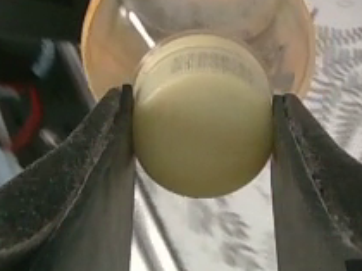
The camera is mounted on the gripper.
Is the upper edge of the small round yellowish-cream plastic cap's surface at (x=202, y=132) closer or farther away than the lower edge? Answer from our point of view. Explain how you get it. Normal (right, down, forward): (0.02, 0.37, -0.93)
Result: closer
